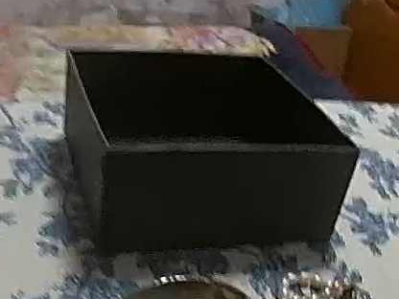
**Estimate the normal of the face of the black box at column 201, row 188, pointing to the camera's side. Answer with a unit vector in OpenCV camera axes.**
[0.31, 0.50, -0.81]

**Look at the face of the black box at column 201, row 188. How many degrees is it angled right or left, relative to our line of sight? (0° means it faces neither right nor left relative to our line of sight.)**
22° right

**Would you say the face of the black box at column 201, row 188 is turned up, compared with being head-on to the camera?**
no

